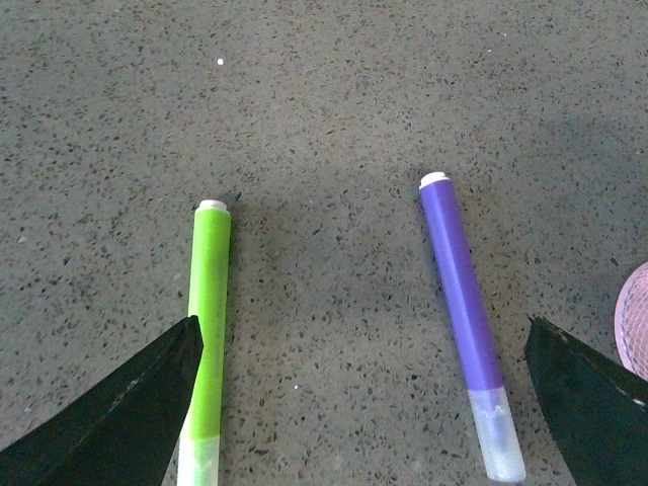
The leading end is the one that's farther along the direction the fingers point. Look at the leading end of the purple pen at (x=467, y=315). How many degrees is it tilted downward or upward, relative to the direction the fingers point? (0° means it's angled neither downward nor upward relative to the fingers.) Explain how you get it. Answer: Ends: upper (x=431, y=173); lower (x=509, y=482)
Axis, lower to upper (right, down, forward): x=-0.17, y=-0.95, z=0.25
Fingers: x=0.00, y=-0.49, z=0.87
Result: up by 46 degrees
